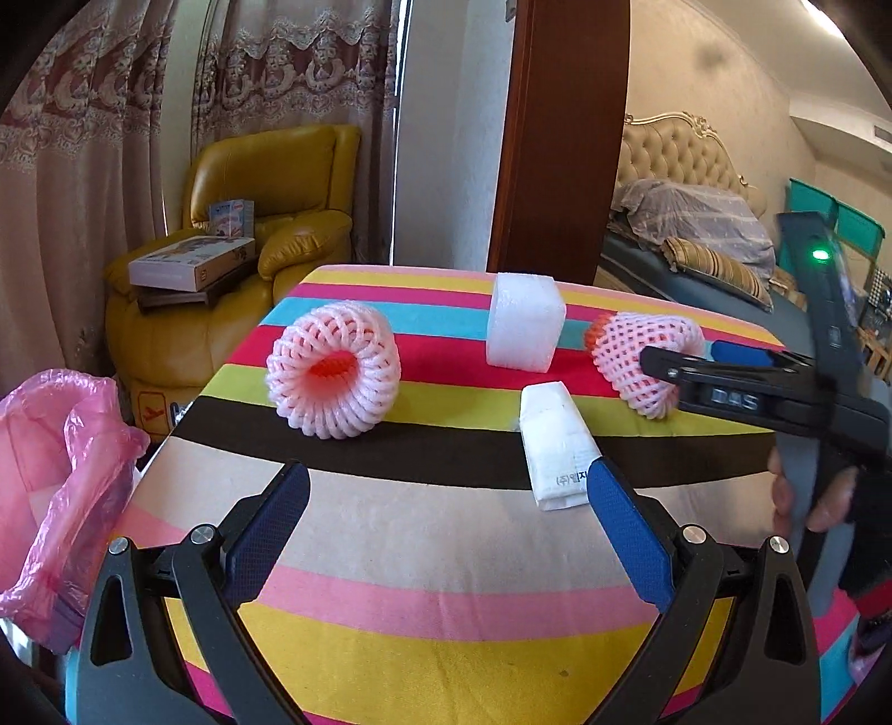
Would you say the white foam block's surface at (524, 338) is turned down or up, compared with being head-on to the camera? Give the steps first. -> Normal (right, down, forward): (-0.10, 0.58, -0.81)
Result: Down
